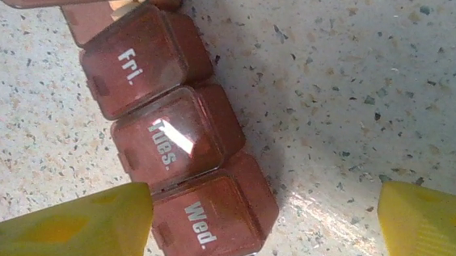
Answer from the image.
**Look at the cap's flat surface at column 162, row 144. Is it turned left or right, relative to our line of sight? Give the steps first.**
Normal (right, down, forward): x=-0.42, y=0.23, z=-0.88
Result: left

